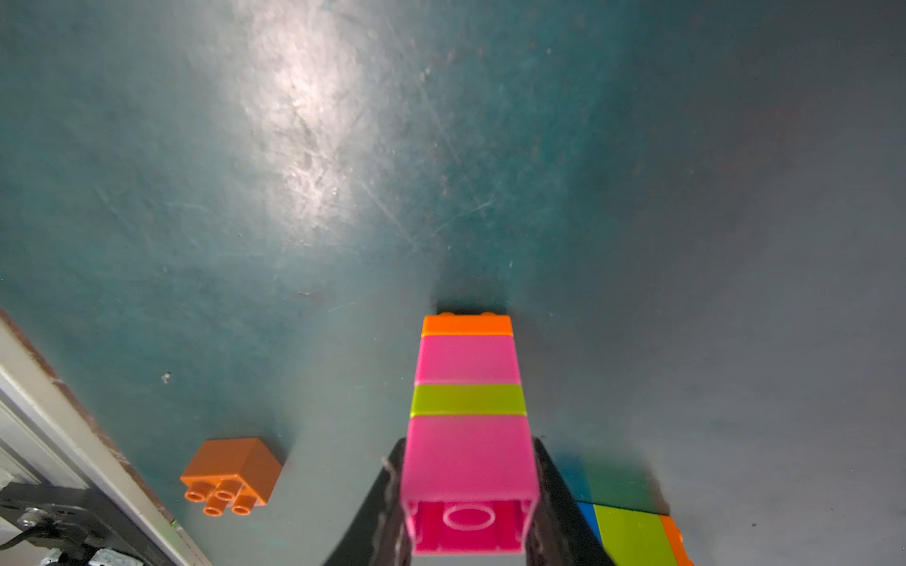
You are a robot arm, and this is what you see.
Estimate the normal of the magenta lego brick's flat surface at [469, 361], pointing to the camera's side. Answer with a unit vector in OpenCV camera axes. x=0.02, y=-0.85, z=-0.53
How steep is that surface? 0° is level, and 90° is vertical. 87°
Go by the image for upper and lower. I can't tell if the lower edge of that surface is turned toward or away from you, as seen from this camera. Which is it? toward
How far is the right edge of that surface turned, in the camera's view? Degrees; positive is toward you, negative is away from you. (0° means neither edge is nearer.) -4
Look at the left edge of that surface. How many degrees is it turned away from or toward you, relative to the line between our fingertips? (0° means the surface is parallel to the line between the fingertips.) toward by 2°
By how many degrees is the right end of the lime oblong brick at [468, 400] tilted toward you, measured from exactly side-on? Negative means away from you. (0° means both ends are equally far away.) -3
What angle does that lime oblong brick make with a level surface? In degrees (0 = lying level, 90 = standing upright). 3°
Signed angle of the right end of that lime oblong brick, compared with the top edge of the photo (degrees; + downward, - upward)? 0
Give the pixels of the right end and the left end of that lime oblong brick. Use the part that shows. [525, 400] and [411, 401]
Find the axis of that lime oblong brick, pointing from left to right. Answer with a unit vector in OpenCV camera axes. x=1.00, y=0.00, z=0.01
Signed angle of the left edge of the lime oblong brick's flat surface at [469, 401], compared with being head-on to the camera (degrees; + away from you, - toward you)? -3
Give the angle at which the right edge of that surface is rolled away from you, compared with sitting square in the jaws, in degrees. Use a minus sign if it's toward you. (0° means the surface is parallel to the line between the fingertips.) 1
